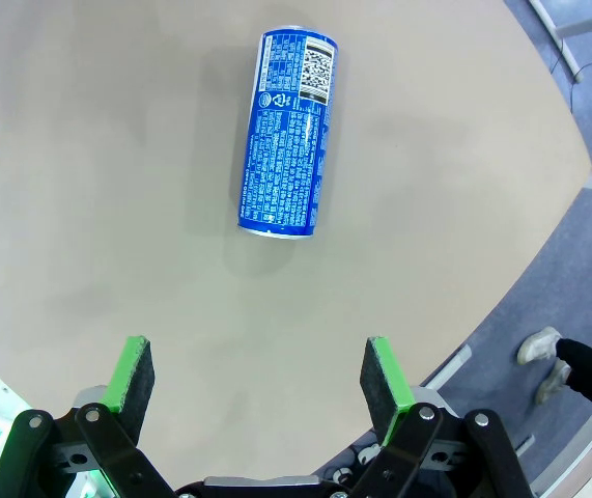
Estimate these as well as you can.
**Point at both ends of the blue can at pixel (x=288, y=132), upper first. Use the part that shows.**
(x=298, y=27) and (x=279, y=237)

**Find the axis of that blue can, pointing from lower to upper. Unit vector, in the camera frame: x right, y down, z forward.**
(0.11, -0.98, -0.19)

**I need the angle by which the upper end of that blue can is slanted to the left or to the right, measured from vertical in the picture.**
right by 5°

